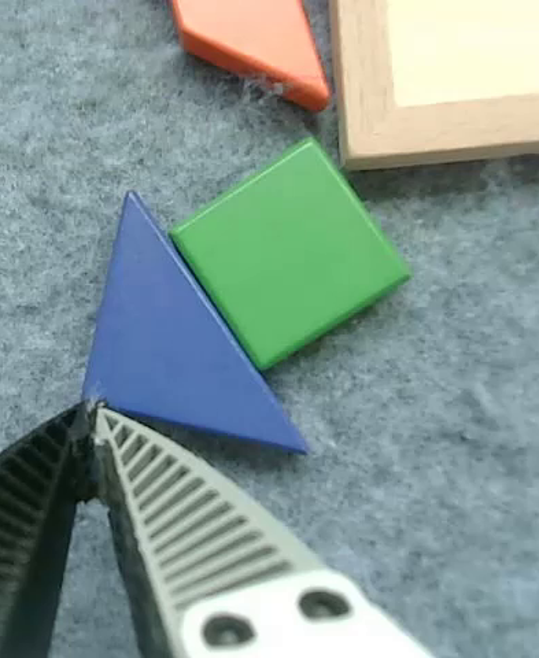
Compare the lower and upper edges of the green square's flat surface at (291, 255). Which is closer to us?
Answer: the lower edge
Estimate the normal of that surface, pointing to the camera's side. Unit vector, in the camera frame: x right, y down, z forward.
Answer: x=0.07, y=-0.08, z=-0.99
